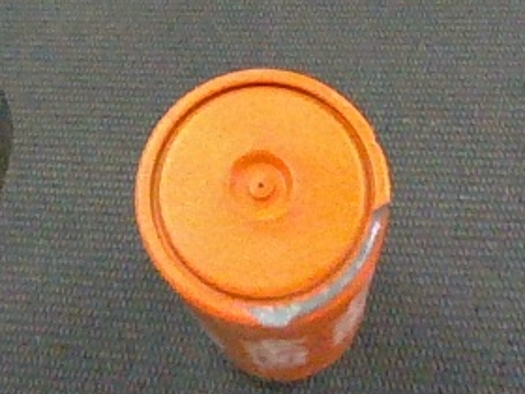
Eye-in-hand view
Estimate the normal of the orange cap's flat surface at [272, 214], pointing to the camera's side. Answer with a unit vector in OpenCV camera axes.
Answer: x=-0.05, y=-0.33, z=-0.94
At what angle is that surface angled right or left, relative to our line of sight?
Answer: 2° left
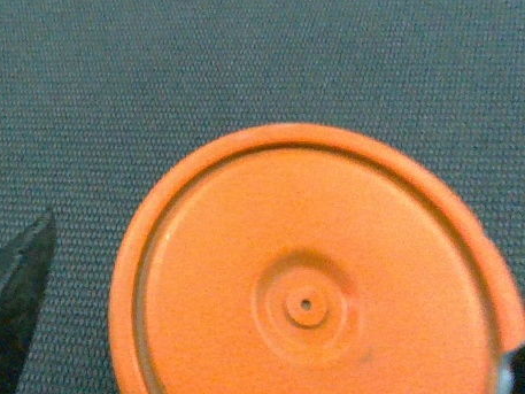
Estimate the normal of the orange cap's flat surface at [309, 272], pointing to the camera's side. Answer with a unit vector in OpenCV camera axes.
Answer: x=0.12, y=-0.16, z=-0.98
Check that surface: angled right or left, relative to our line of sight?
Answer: right
